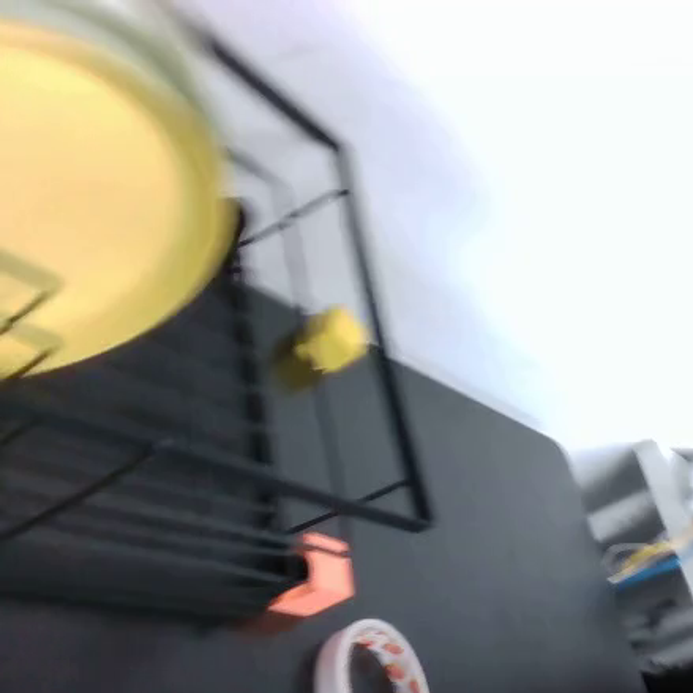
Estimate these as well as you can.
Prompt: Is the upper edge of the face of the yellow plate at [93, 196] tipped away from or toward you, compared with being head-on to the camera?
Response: toward me

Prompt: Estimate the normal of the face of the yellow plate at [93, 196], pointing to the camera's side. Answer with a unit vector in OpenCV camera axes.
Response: x=0.23, y=0.79, z=-0.57

